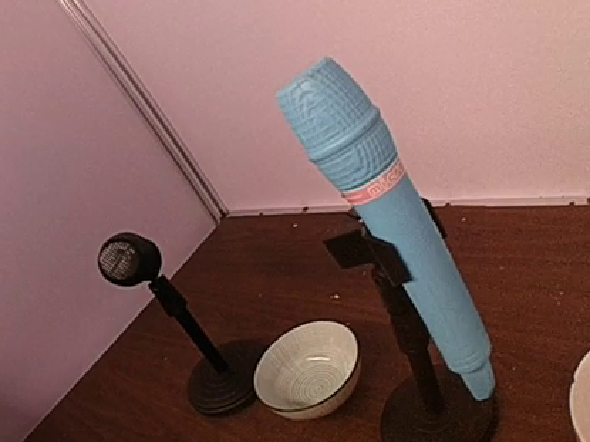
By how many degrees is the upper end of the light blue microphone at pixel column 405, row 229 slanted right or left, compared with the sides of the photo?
31 degrees left
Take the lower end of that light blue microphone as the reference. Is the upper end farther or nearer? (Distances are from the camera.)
nearer
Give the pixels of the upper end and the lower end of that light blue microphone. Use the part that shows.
column 300, row 75 and column 490, row 396
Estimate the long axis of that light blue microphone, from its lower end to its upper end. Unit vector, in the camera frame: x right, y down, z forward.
(-0.57, -0.76, -0.31)
